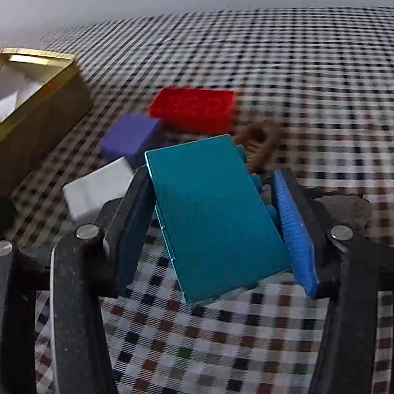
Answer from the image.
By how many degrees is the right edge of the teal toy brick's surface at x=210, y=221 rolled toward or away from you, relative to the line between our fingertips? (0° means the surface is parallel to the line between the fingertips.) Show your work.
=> Normal (right, down, forward): [0.01, -0.40, -0.91]
Line between the fingertips: [1.00, 0.01, -0.05]
Result: away from me by 3 deg
